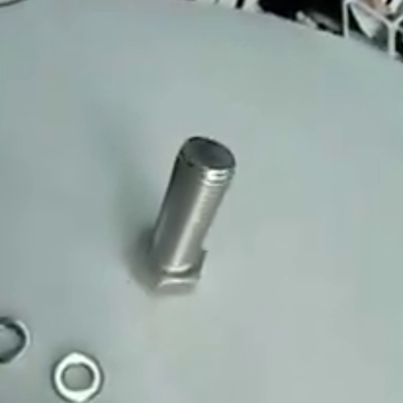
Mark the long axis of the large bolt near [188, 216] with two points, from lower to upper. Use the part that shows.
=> [160, 292] and [212, 140]
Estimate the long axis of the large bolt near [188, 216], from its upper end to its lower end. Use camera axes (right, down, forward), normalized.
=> (-0.28, 0.73, 0.62)
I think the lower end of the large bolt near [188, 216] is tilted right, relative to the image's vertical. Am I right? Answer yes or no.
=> no
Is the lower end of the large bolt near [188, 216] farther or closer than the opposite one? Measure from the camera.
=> farther
